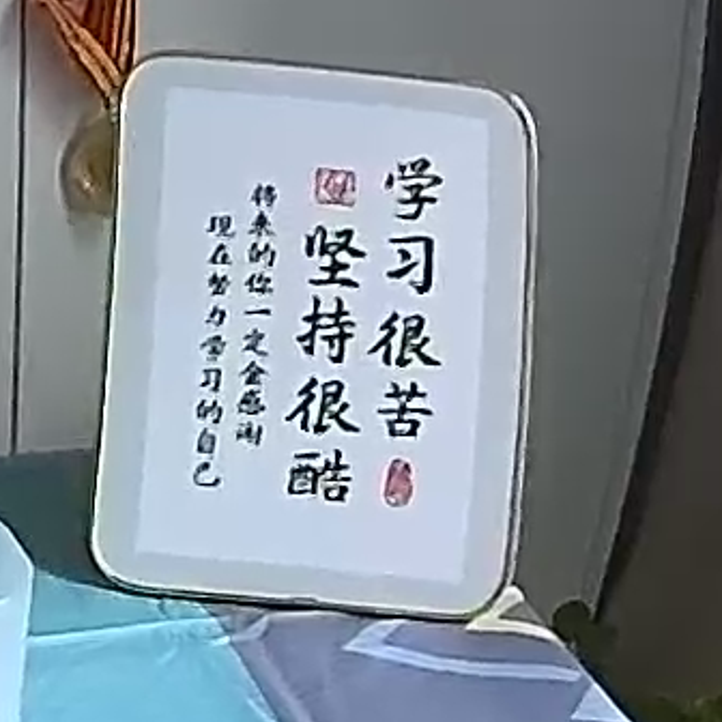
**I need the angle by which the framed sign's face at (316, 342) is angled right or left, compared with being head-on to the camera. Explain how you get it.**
Normal (right, down, forward): (0.17, -0.07, -0.98)
Result: 8 degrees right

